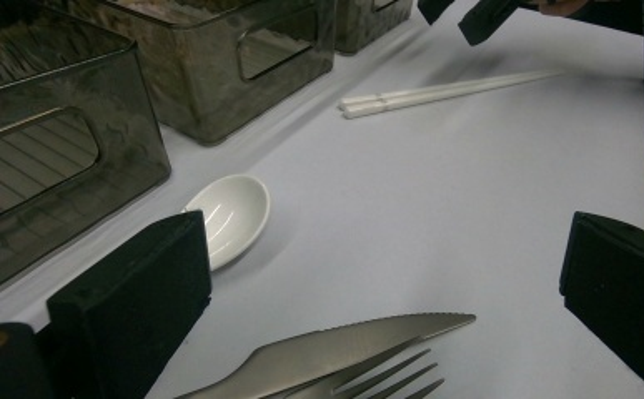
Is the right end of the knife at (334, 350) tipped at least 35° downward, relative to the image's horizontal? No
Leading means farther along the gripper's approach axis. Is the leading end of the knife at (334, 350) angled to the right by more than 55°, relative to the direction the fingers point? Yes
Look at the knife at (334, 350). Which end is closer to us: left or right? The left end
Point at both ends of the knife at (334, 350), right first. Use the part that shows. (472, 310) and (180, 394)
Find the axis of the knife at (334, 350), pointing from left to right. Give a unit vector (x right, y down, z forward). [0.96, -0.15, 0.21]
